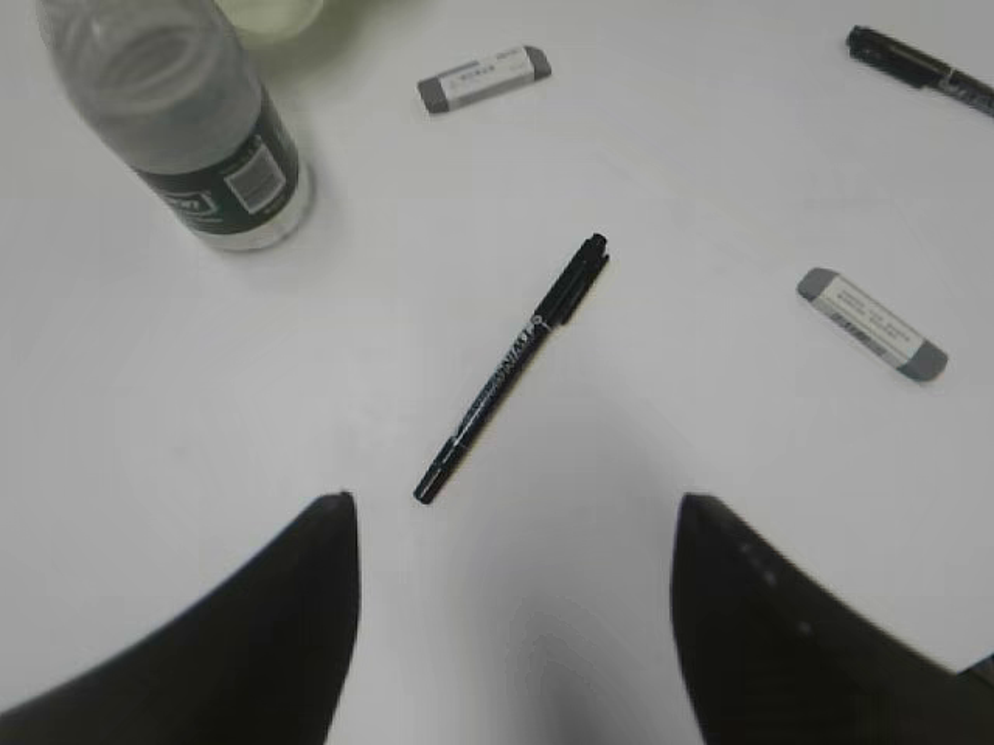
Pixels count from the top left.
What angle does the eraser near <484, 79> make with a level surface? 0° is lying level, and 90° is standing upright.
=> 1 degree
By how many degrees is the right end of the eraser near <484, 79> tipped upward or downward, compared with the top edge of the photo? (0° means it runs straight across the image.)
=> 19 degrees upward
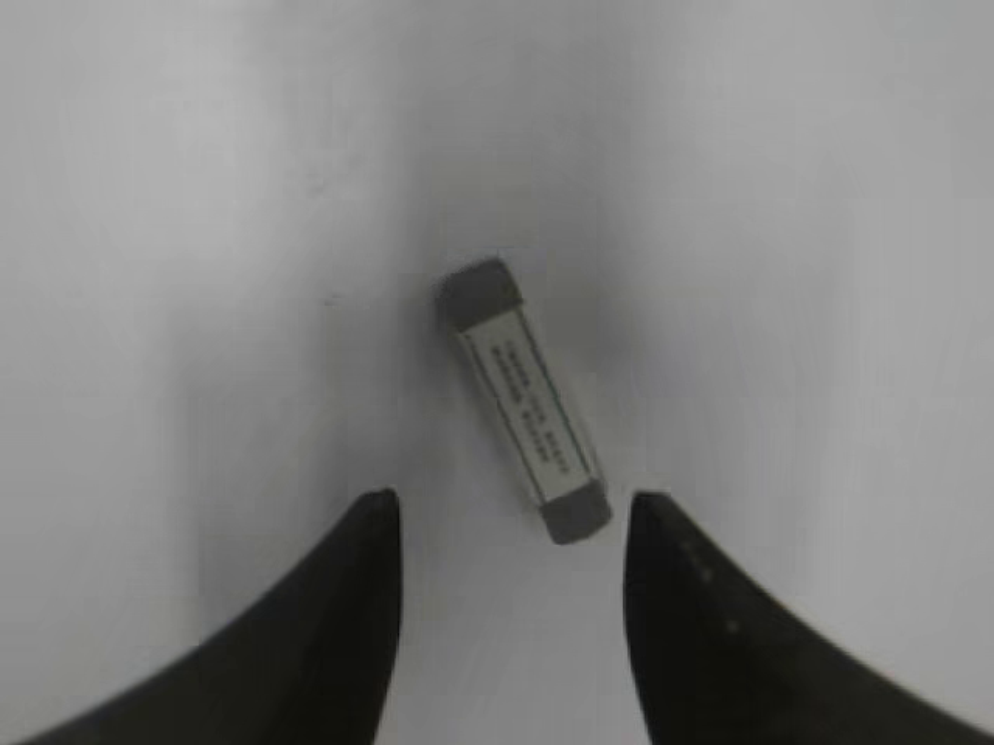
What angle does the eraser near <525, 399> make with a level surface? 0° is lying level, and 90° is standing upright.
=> 1 degree
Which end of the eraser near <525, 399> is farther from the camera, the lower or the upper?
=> the lower end
